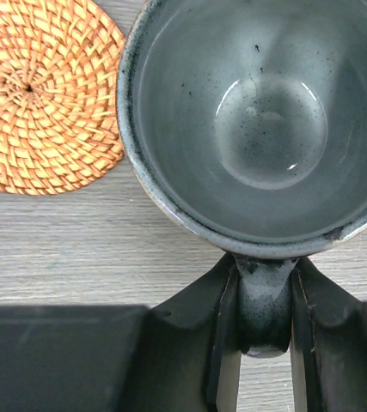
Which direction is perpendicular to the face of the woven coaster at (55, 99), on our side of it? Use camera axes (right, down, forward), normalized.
[-0.05, 0.11, -0.99]
